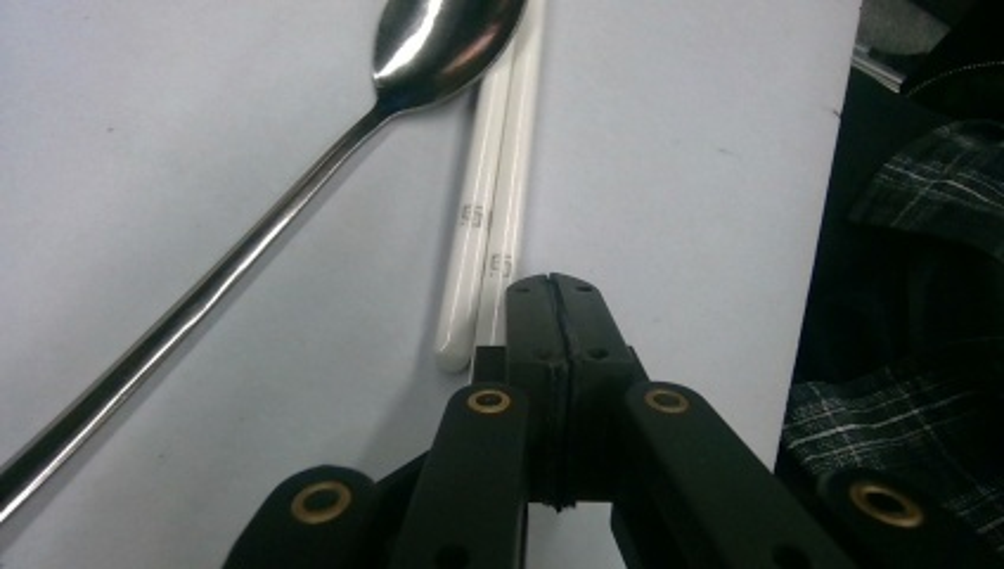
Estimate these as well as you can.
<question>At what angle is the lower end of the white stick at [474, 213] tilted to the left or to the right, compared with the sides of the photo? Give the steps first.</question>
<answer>Ends: lower [449, 371]; upper [501, 44]
Result: To the left by 9°.</answer>
